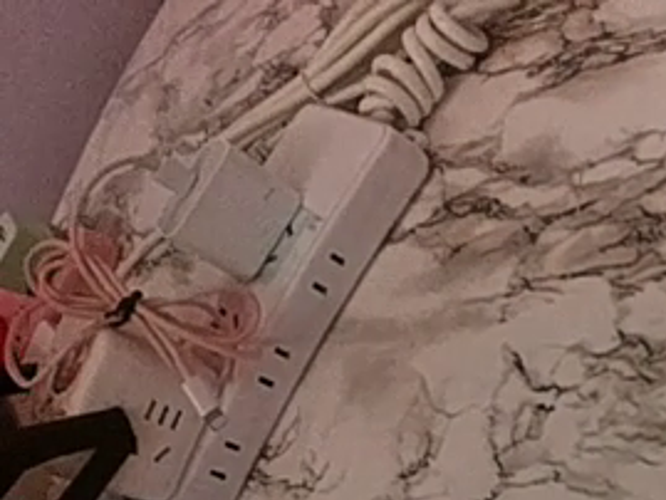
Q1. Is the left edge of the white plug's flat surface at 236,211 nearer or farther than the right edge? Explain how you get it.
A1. Normal (right, down, forward): (0.45, 0.24, -0.86)
Result: Nearer.

